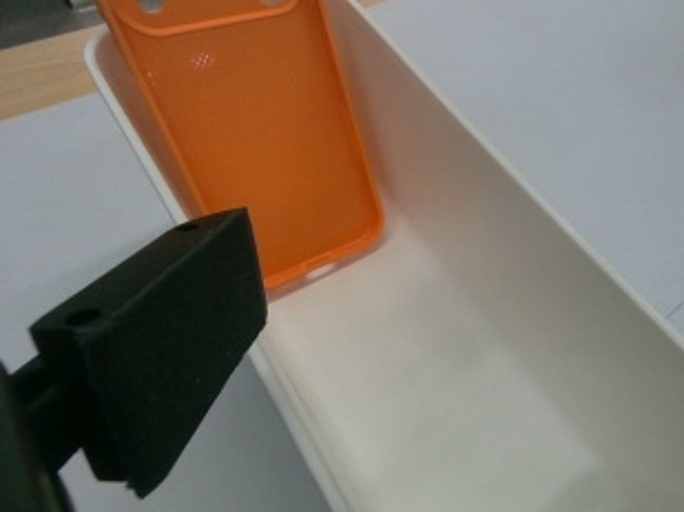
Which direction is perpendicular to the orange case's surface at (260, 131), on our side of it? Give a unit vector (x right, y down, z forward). [0.30, 0.32, -0.90]
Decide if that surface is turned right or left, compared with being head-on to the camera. Right.
